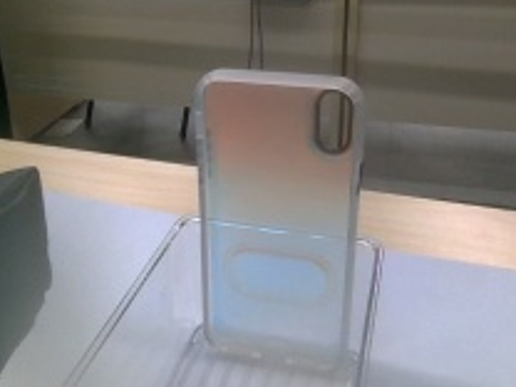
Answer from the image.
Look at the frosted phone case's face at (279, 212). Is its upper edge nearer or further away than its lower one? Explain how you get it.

Normal (right, down, forward): [-0.22, 0.45, -0.87]
Result: nearer

